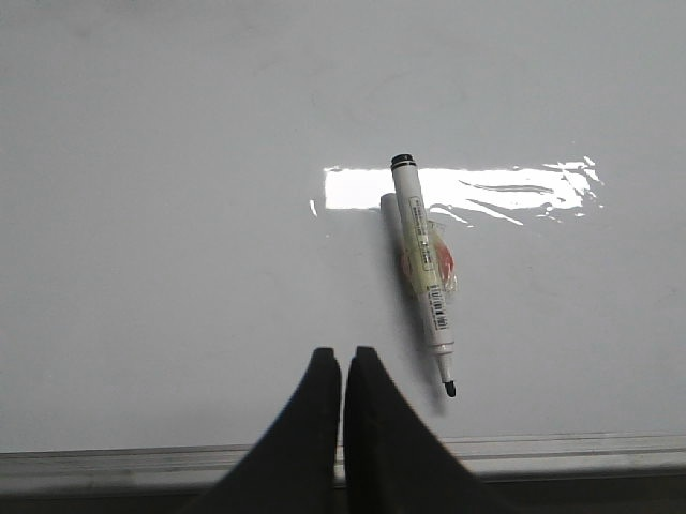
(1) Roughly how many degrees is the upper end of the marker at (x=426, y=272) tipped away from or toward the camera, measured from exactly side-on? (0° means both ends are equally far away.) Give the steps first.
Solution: Ends: upper (x=400, y=154); lower (x=453, y=396)
Axis, lower to upper (right, down, forward): (-0.17, -0.96, 0.23)
Result: 10° away from the camera
